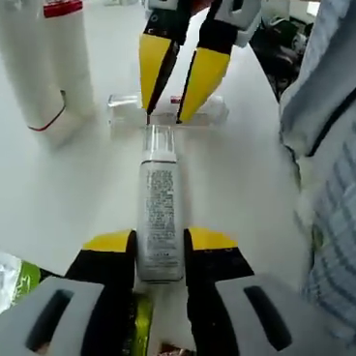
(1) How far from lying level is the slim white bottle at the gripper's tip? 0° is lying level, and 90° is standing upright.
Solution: 2 degrees
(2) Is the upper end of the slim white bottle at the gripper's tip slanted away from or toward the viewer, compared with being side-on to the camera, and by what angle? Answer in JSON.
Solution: {"direction": "away", "degrees": 30}
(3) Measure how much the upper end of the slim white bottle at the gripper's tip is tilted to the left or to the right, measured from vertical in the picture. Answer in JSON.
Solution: {"direction": "left", "degrees": 1}
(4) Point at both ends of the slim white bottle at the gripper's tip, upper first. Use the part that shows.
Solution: (158,125) and (160,283)
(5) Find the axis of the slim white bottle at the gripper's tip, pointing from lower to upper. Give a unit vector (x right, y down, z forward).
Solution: (-0.07, -0.84, 0.54)
